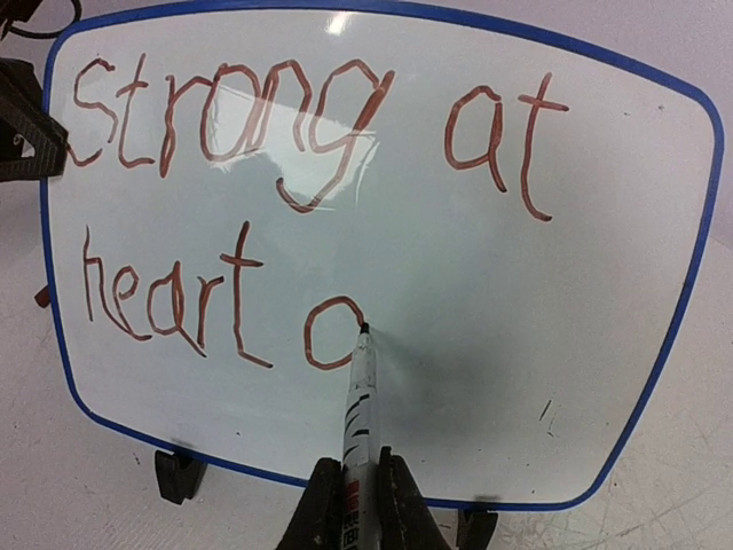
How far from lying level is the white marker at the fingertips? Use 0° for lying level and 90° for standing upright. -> 27 degrees
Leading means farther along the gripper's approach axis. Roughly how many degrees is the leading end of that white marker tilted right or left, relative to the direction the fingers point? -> right by 1 degree
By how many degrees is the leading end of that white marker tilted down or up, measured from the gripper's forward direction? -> down by 4 degrees
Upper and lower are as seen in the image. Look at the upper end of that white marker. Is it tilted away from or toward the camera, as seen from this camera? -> away from the camera
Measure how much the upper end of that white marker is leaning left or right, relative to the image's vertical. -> right by 1 degree
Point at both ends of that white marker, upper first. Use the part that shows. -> <364, 323> and <359, 549>
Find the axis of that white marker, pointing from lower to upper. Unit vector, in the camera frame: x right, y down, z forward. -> [0.00, -0.38, 0.93]
